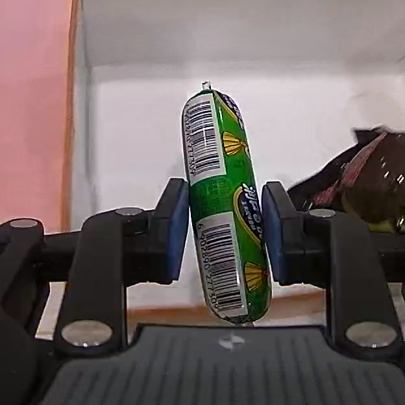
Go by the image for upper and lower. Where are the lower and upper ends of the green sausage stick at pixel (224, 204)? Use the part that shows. (244, 324) and (205, 83)
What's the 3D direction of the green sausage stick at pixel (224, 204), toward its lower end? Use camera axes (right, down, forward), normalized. x=0.14, y=0.97, z=-0.22
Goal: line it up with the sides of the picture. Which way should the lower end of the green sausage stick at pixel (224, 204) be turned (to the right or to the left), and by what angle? turn it 9 degrees left
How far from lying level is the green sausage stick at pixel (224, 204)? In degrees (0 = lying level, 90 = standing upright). 6 degrees
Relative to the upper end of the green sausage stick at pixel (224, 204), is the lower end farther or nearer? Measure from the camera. nearer
